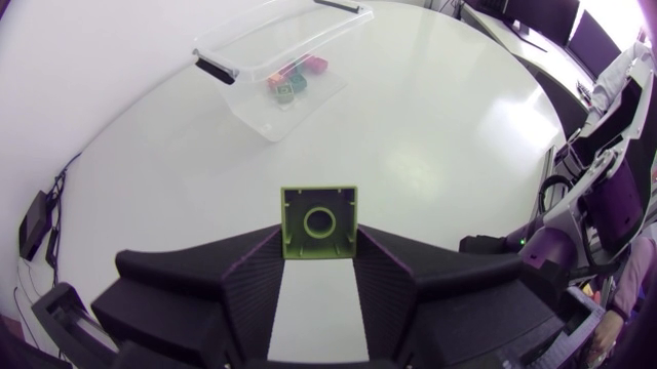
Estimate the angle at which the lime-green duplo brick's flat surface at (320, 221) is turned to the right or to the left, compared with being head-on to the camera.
0 degrees
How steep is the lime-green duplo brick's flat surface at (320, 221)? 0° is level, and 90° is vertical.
23 degrees
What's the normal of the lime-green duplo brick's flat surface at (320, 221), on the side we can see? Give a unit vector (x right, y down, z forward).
(0.03, -0.05, -1.00)
